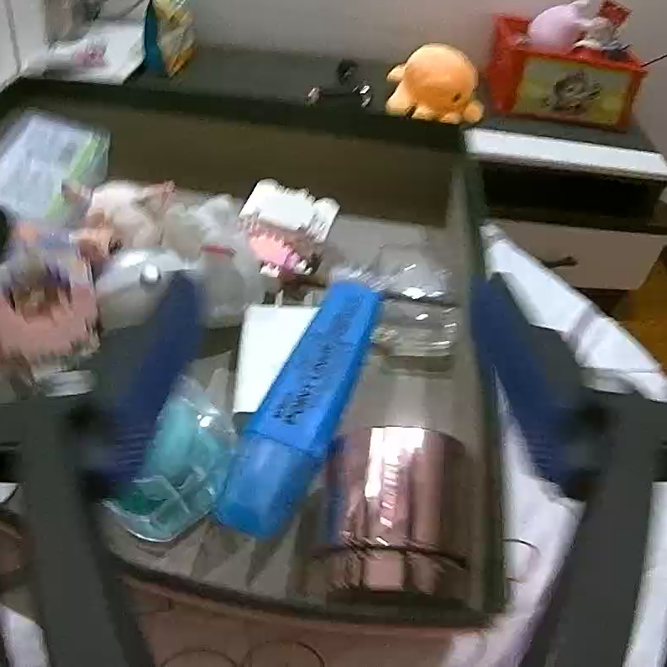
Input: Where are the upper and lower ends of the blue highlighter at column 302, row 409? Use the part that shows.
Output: column 363, row 284 and column 237, row 531
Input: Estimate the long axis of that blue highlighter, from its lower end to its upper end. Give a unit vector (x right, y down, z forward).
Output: [0.36, -0.75, 0.56]
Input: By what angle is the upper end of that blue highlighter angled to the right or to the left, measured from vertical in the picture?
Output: 27 deg right
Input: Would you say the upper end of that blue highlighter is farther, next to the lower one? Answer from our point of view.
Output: yes
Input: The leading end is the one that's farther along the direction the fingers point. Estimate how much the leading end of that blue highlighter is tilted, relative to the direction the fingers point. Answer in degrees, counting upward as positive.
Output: 18
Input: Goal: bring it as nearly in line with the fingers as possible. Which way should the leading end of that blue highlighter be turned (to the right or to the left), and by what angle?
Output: turn it 22 deg left
